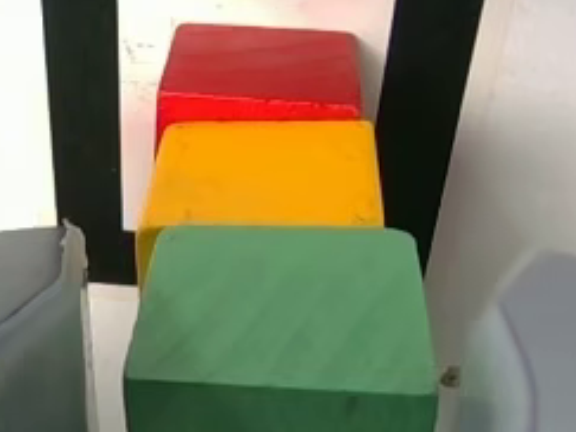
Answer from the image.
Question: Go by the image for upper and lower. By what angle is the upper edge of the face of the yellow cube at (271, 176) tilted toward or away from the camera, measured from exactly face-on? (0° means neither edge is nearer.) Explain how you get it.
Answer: Normal (right, down, forward): x=0.02, y=-0.86, z=-0.50
Result: 62° away

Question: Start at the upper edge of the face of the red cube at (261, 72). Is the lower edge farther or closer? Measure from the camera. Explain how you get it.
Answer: Normal (right, down, forward): x=0.10, y=-0.85, z=-0.52
Result: closer

